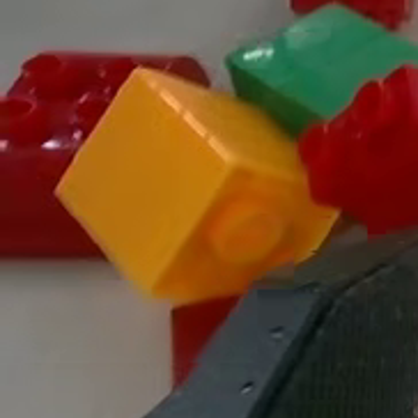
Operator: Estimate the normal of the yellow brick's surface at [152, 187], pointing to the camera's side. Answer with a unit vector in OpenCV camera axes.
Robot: x=-0.72, y=-0.18, z=-0.67
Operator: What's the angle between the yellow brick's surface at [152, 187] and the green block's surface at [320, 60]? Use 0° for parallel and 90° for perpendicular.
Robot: 44°
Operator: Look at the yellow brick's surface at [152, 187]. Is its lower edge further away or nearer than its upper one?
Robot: Nearer
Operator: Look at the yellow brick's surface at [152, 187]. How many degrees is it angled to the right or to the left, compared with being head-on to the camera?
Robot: To the left by 50°
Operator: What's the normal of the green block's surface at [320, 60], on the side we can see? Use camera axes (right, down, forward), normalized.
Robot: x=-0.19, y=-0.72, z=-0.67
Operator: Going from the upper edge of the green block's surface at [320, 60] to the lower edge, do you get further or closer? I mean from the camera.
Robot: Closer
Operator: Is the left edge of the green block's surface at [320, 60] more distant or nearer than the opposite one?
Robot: More distant
